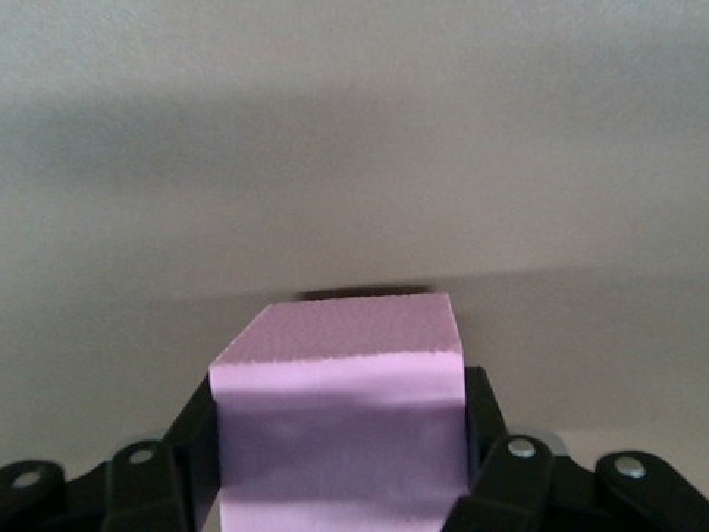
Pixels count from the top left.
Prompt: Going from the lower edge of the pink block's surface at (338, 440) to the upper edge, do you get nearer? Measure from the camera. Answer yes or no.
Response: yes

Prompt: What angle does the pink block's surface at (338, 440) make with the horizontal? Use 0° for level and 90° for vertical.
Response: 11°

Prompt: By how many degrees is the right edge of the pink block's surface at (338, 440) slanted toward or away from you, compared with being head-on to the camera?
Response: 8° toward

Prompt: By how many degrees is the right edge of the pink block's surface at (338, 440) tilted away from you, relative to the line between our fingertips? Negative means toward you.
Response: -3

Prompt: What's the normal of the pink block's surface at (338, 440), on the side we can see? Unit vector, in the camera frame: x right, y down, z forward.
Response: x=-0.10, y=0.19, z=-0.98

